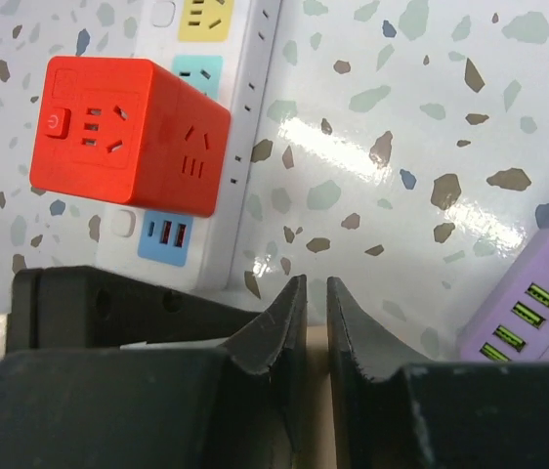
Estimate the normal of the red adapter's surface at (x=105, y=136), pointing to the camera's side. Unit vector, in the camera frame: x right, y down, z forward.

(-0.40, -0.04, -0.92)

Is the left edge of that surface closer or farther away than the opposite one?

farther away

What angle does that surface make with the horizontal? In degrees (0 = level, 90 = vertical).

2 degrees

